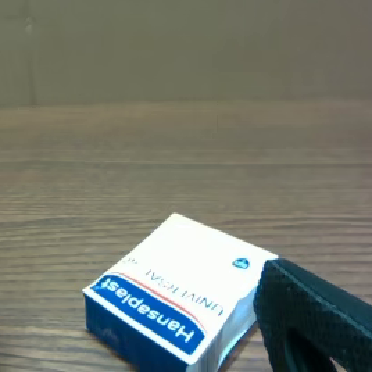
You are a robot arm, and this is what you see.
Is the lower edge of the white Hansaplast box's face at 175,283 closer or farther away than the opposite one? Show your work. Normal (right, down, forward): (0.02, -0.85, -0.53)
Result: Closer.
